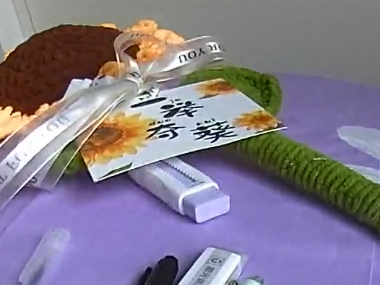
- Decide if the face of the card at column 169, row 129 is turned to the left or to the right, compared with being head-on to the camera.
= To the left
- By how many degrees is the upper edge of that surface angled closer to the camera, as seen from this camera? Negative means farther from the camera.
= -60
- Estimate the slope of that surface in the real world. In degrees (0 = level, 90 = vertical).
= 7 degrees
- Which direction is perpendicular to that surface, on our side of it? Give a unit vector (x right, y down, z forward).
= (-0.11, -0.84, -0.52)
